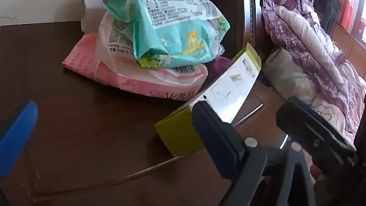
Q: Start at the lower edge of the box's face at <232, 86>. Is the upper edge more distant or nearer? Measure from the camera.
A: More distant.
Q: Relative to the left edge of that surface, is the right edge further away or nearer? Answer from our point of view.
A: Further away.
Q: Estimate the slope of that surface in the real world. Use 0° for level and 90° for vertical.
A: 25 deg.
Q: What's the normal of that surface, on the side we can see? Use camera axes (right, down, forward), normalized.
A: x=0.63, y=-0.38, z=-0.68
